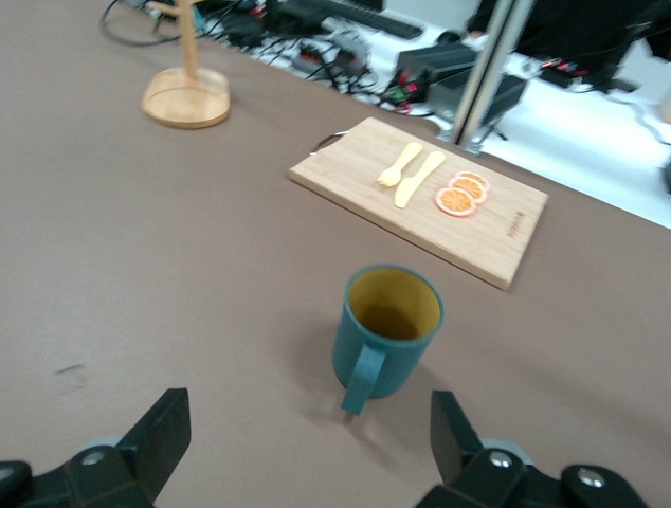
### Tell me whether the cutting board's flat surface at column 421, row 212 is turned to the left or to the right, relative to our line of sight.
Right.

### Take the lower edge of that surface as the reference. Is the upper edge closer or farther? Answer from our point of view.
Farther.

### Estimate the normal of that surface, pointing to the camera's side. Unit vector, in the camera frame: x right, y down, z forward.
(0.14, -0.70, -0.70)

